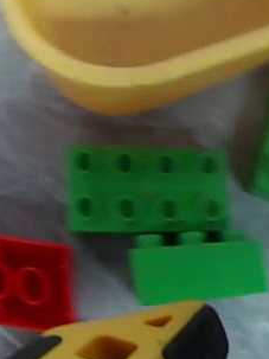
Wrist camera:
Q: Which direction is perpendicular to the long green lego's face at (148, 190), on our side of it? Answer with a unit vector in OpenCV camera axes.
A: x=0.00, y=-0.17, z=-0.98
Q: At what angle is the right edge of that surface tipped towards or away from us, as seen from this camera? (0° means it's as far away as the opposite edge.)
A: 2° away from us
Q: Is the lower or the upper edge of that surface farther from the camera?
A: the upper edge
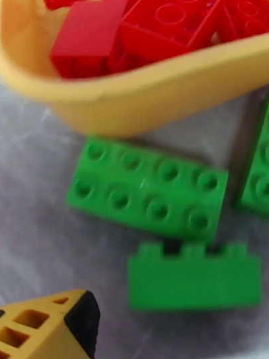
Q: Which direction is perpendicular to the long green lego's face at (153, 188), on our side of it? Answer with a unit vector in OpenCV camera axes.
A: x=-0.08, y=-0.27, z=-0.96
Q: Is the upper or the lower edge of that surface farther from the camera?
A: the upper edge
